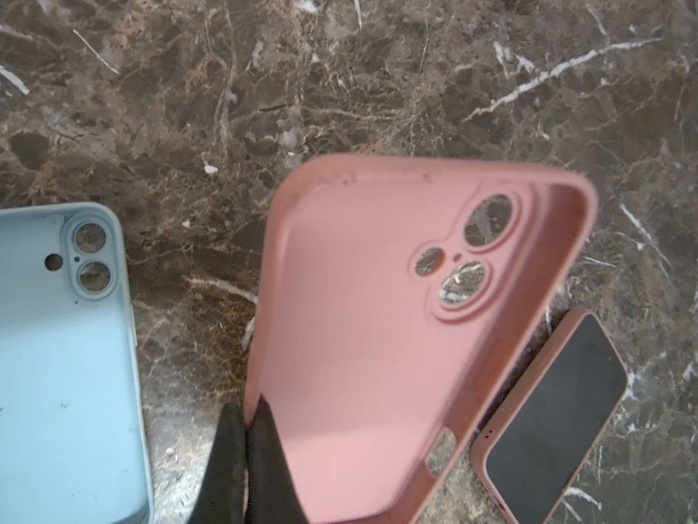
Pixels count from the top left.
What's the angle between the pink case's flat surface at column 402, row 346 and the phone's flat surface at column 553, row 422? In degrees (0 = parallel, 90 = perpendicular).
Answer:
31°.
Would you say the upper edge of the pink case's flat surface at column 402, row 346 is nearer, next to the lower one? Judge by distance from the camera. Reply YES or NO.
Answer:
YES
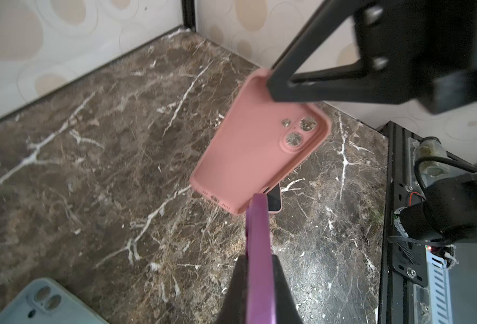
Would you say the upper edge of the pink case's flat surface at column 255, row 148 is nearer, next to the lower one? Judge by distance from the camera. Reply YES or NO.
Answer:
YES
